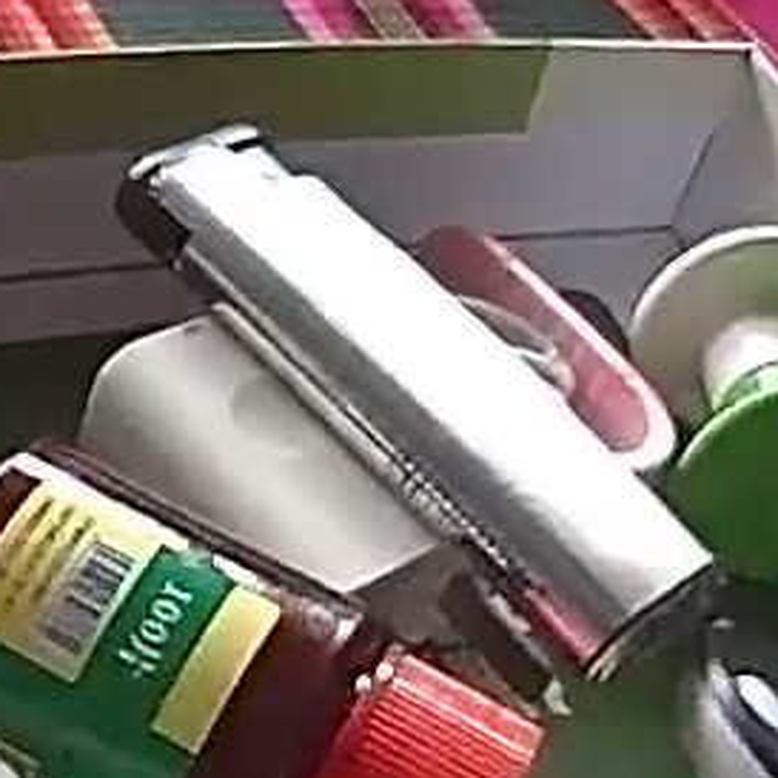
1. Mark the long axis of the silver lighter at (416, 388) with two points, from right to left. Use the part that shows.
(667, 644) and (156, 142)
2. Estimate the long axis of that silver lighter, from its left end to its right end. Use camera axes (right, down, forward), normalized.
(0.67, 0.65, -0.36)
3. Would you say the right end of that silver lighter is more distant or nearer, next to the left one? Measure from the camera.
nearer
